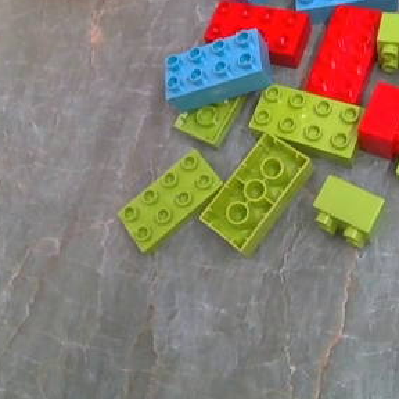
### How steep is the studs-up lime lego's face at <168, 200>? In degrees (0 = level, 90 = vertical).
1°.

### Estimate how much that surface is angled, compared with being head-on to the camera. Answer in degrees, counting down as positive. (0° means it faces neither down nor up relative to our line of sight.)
-16

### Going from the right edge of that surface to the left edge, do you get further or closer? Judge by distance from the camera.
Further.

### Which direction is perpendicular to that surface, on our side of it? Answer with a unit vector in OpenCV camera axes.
[-0.33, -0.25, -0.91]

